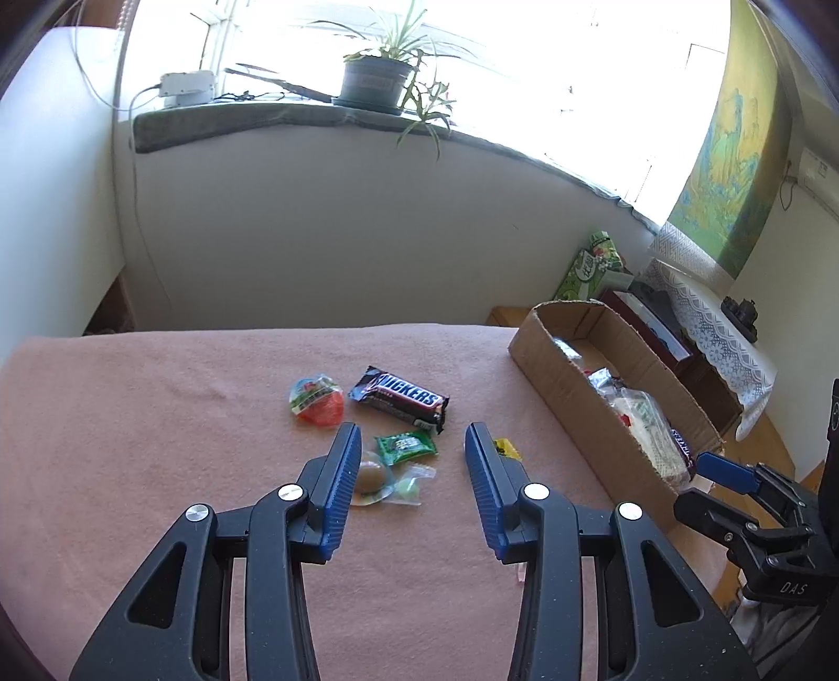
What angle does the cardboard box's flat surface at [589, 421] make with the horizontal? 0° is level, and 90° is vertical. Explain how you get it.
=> Normal (right, down, forward): [-0.90, 0.23, -0.36]
Up: [0.26, -0.72, -0.64]
Result: 81°.
